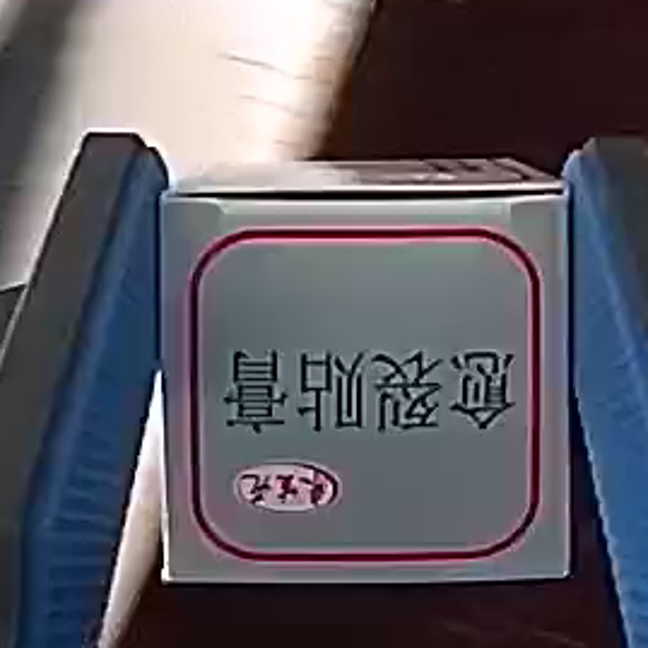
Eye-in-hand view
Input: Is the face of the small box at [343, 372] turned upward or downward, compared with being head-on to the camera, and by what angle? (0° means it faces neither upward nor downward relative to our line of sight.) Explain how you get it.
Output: Normal (right, down, forward): x=-0.21, y=-0.11, z=-0.97
Result: 5 degrees upward.
